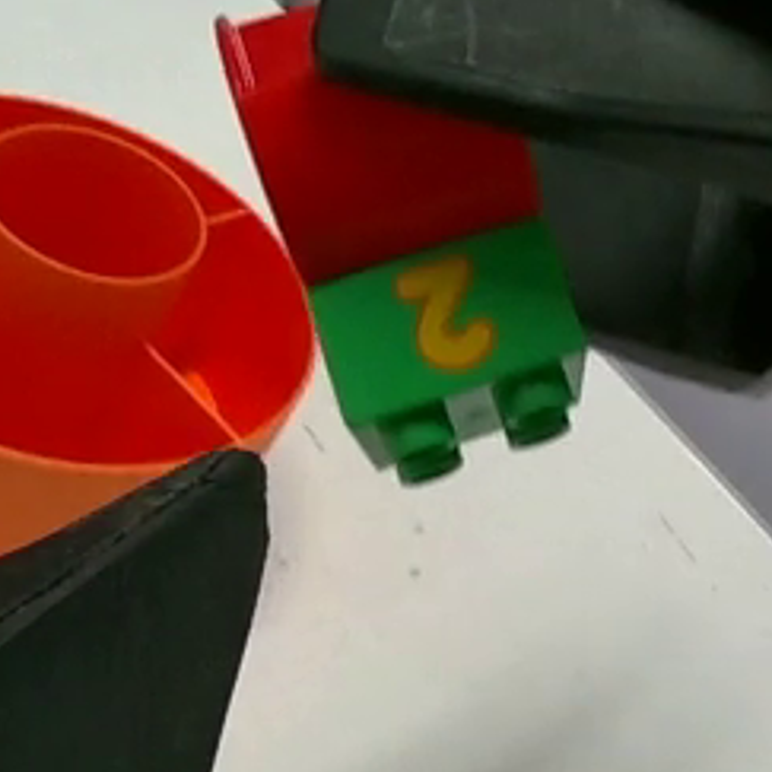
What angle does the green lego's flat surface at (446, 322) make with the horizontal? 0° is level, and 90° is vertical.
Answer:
49°.
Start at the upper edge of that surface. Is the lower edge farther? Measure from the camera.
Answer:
Nope.
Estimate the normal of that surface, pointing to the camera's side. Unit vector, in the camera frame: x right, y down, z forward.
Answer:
(-0.12, -0.13, -0.98)
